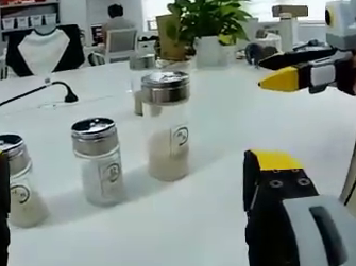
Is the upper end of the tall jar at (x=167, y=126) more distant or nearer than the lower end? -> Nearer.
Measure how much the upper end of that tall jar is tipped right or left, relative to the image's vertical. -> 3° left.
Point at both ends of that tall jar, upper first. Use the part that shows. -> (x=163, y=71) and (x=169, y=181)
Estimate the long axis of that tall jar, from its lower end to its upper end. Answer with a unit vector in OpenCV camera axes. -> (-0.05, -0.92, -0.38)
